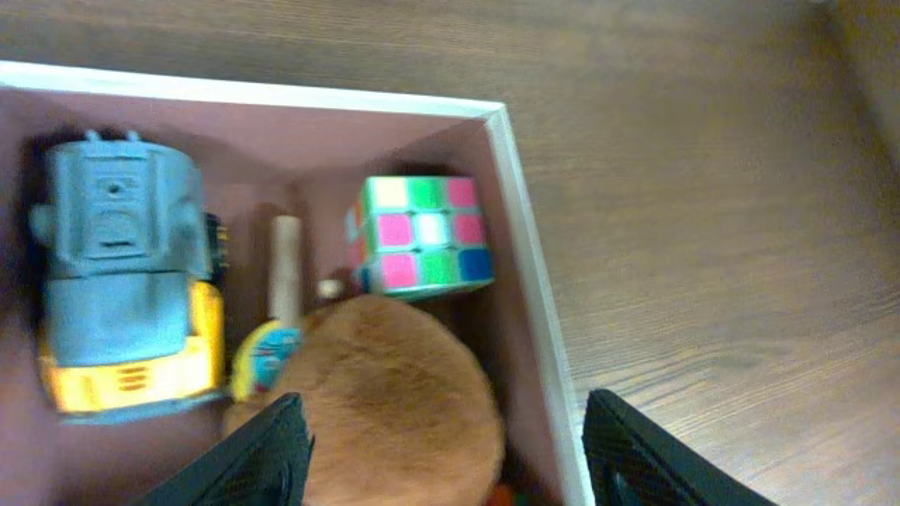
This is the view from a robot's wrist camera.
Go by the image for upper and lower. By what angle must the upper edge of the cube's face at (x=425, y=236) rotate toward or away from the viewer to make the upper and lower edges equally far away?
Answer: turn it 18 degrees toward the viewer
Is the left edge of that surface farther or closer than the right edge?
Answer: closer
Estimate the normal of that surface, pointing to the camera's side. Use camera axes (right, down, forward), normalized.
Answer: (0.34, -0.27, -0.90)
